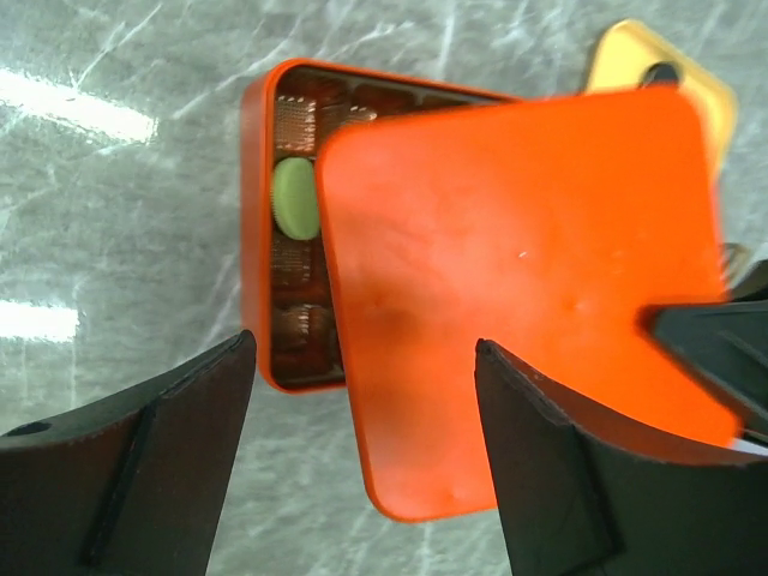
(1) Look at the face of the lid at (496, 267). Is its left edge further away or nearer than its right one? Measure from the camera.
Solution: nearer
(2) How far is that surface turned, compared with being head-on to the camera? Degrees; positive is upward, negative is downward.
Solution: -4
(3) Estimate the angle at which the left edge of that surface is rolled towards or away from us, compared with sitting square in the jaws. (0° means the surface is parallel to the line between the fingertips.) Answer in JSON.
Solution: {"direction": "towards", "degrees": 10}
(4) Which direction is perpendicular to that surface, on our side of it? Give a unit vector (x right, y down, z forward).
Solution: x=0.16, y=0.10, z=-0.98
